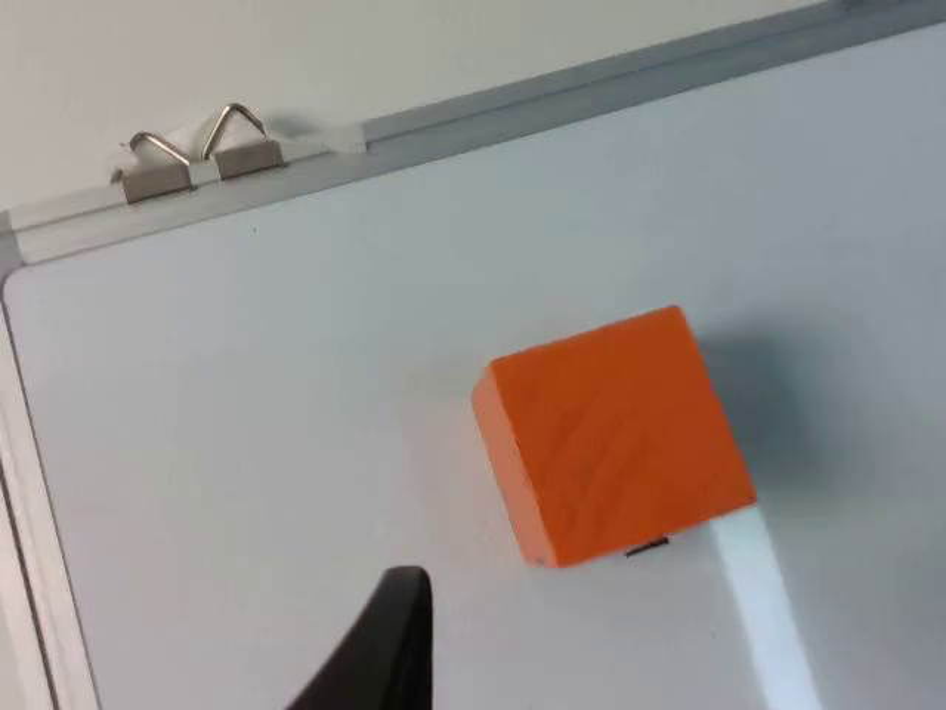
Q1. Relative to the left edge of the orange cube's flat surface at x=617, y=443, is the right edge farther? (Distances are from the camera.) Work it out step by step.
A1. Normal (right, down, forward): x=0.08, y=-0.23, z=-0.97
Result: yes

